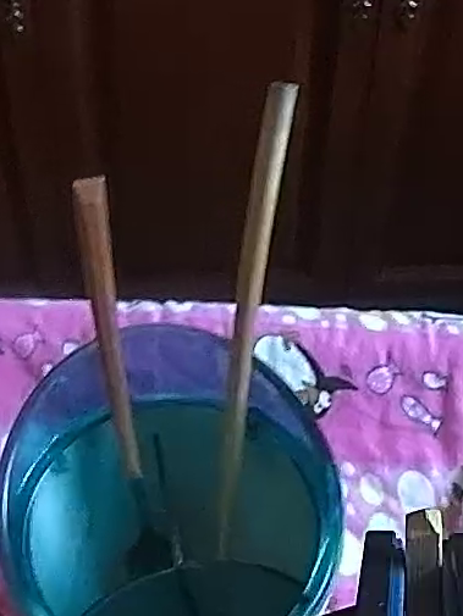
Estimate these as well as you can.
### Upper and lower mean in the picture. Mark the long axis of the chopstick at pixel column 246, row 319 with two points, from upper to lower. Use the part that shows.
column 282, row 81 and column 221, row 558

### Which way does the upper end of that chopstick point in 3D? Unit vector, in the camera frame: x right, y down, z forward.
[0.11, -0.93, -0.35]

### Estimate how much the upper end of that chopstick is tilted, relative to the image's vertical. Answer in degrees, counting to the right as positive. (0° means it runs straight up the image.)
7

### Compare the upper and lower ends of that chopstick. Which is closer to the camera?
the upper end

